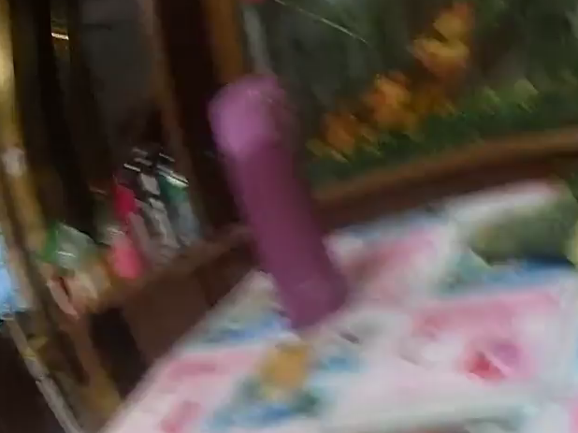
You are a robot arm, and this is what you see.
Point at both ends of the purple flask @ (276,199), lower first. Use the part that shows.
(318,321) and (244,77)

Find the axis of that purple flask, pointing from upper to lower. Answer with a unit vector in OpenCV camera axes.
(0.36, 0.92, 0.18)

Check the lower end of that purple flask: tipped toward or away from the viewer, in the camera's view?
Away

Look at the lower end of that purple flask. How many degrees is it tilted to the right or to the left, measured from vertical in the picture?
17° right

